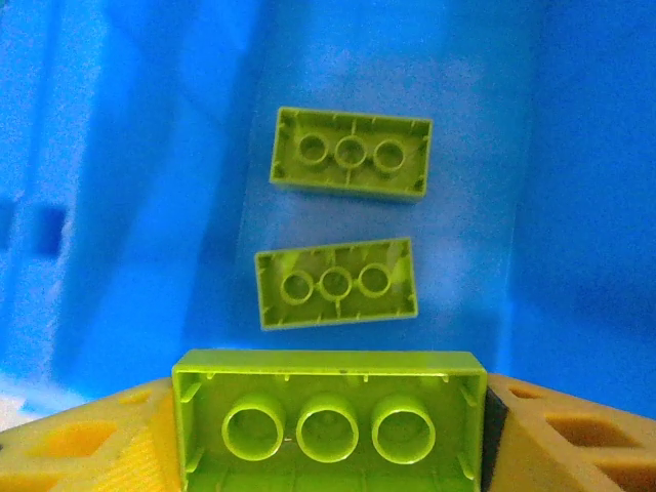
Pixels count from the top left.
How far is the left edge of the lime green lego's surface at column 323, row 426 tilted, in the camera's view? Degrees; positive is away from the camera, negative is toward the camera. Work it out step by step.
Normal (right, down, forward): (-0.04, 0.10, -0.99)
Result: 3

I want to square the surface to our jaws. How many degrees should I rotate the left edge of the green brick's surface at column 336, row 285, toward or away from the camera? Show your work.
Normal (right, down, forward): (-0.07, -0.02, -1.00)
Line between the fingertips: (1.00, -0.01, 0.00)
Result: turn it toward the camera by 4 degrees

